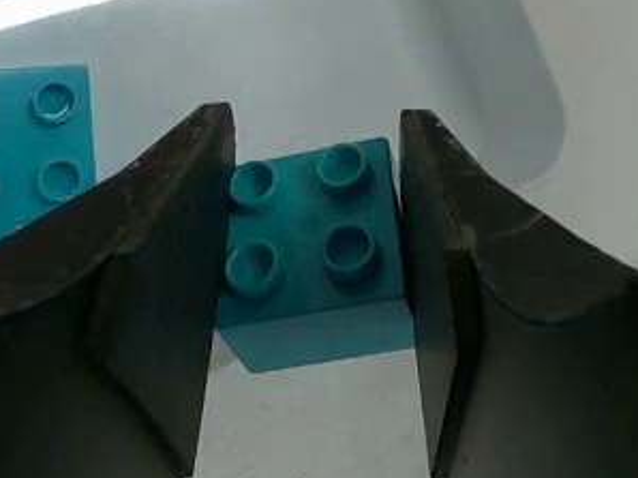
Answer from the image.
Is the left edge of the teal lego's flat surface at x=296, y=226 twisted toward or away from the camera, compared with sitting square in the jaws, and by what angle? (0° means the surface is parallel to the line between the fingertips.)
away by 7 degrees
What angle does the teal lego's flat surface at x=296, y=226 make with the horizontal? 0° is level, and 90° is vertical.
43 degrees
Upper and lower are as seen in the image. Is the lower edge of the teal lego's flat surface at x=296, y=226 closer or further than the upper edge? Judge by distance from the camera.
closer
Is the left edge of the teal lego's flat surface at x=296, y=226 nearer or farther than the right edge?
farther
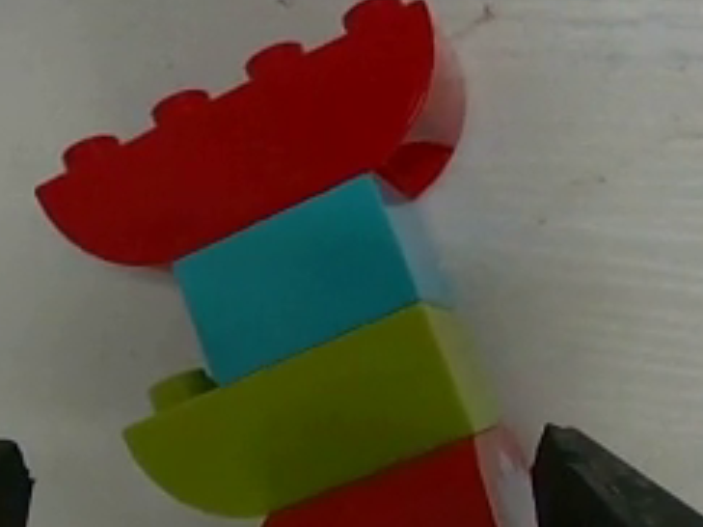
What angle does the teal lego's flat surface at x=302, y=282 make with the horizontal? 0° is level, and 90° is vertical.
10 degrees
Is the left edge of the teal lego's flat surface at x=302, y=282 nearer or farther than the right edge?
farther
